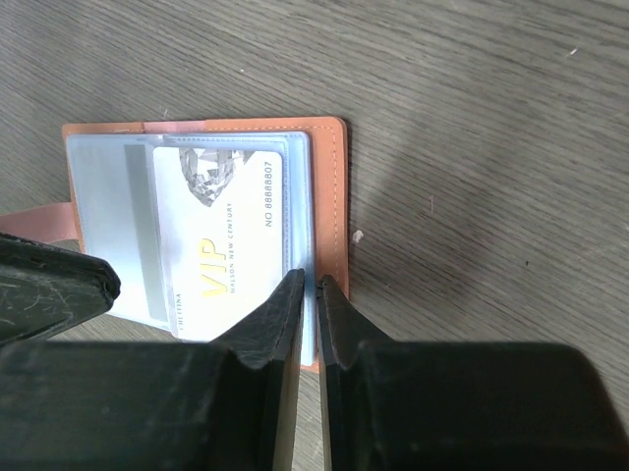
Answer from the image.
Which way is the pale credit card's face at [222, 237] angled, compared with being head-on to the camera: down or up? Down
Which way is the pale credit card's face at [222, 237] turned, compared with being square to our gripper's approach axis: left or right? Left
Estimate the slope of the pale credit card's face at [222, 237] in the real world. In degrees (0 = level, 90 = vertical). 3 degrees
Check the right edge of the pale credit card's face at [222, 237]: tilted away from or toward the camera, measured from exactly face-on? Toward
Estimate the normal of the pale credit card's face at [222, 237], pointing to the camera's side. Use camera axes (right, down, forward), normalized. (-0.39, 0.25, -0.88)
